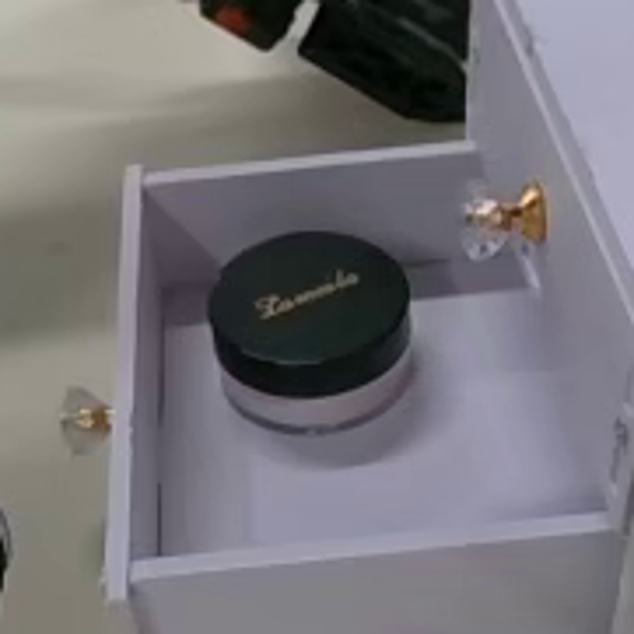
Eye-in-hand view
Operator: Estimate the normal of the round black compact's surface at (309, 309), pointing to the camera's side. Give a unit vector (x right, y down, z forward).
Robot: [-0.08, -0.69, -0.72]
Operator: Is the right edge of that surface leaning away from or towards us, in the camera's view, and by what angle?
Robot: 6° towards
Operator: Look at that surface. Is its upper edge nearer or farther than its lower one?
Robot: farther
